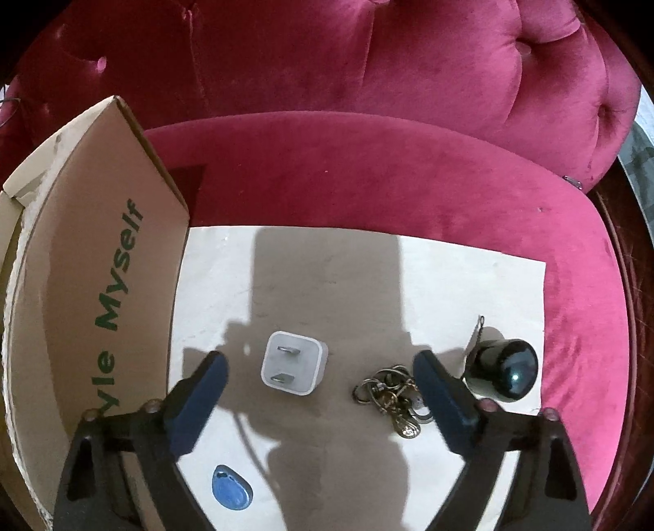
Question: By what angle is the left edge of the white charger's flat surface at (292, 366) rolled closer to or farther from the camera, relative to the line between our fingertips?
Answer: farther by 6°

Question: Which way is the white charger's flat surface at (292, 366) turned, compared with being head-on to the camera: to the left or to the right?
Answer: left

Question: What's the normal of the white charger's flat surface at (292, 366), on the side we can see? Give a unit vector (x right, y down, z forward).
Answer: (-0.09, -0.31, -0.95)

